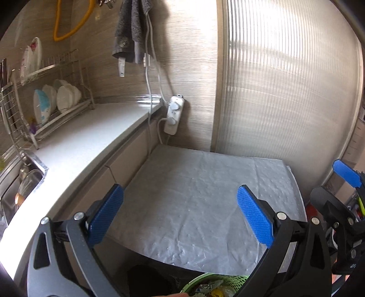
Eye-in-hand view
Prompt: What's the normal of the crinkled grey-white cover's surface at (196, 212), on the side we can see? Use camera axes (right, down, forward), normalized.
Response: (-0.01, -0.81, -0.58)

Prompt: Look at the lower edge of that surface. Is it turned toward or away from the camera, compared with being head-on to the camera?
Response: toward the camera

